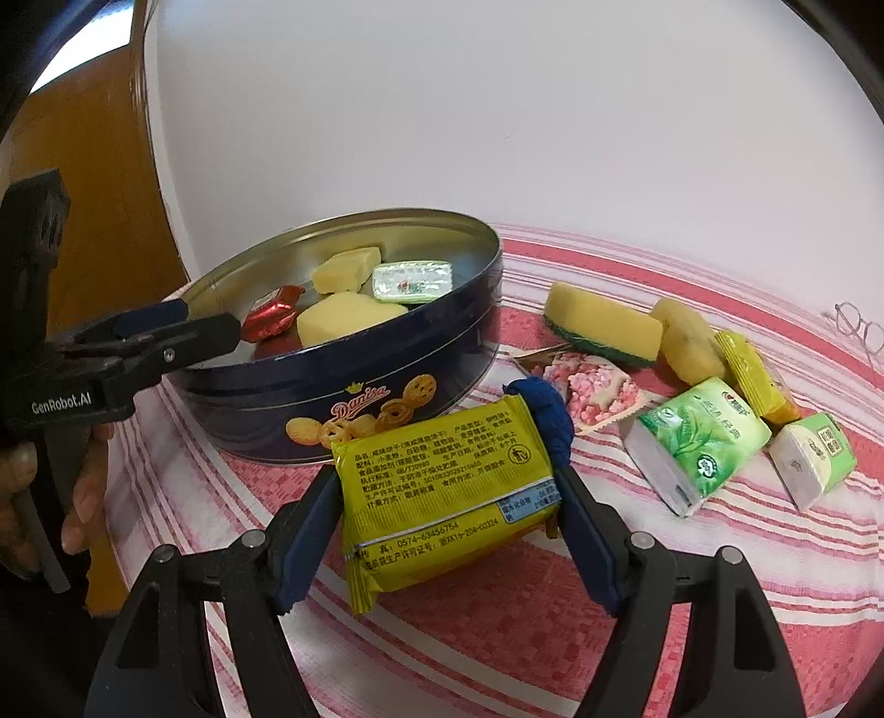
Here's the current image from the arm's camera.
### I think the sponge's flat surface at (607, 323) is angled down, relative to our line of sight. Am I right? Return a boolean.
false

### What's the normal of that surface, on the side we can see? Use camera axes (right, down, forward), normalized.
x=-0.21, y=-0.13, z=-0.97

